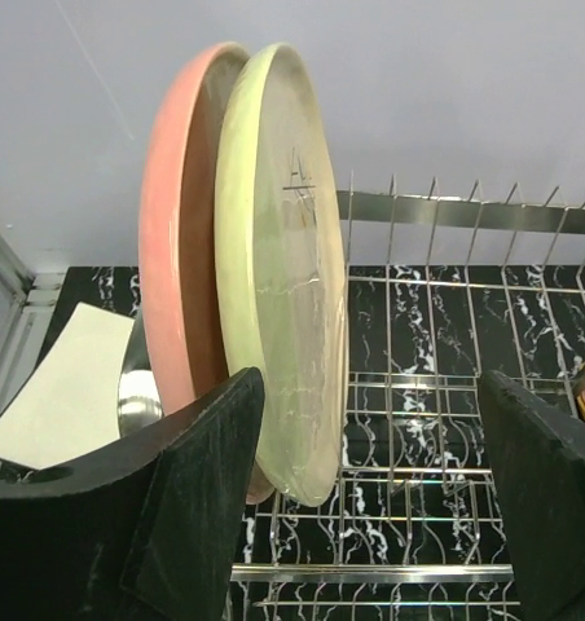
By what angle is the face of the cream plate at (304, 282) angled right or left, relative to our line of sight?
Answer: right by 79 degrees
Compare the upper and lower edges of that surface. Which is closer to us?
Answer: the lower edge
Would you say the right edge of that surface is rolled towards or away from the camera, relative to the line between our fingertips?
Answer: away from the camera
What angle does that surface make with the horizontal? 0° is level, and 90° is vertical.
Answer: 81 degrees
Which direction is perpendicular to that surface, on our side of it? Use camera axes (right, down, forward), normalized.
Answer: (0.97, -0.08, -0.23)
